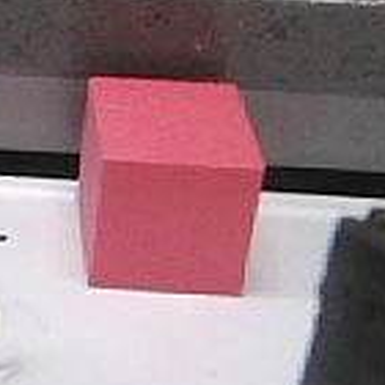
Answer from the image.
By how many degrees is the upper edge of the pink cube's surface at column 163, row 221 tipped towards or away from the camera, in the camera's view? 37 deg towards.
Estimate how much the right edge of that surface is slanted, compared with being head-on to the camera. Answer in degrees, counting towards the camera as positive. -7
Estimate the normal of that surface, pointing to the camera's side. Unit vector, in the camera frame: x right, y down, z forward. [0.12, 0.59, -0.80]
